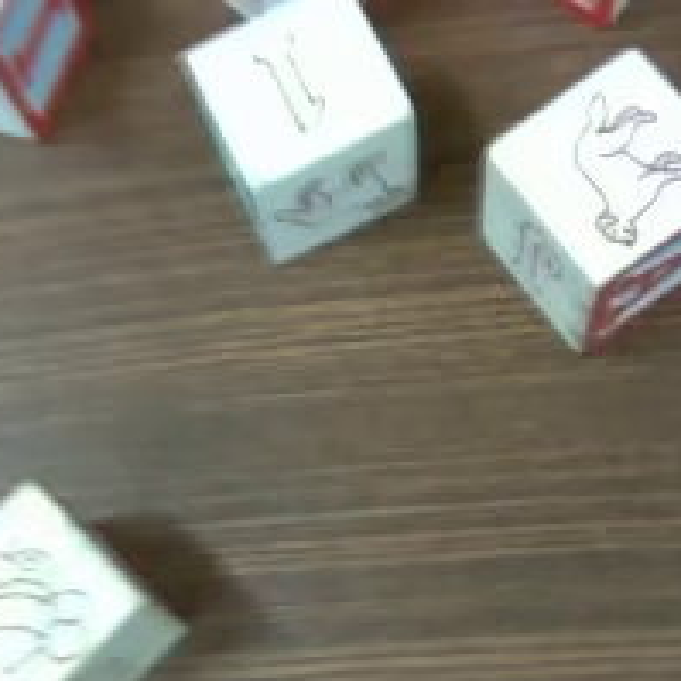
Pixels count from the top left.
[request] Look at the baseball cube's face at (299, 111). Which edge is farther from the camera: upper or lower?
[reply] the upper edge
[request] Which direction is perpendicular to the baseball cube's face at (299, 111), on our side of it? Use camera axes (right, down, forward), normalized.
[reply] [-0.07, -0.34, -0.94]
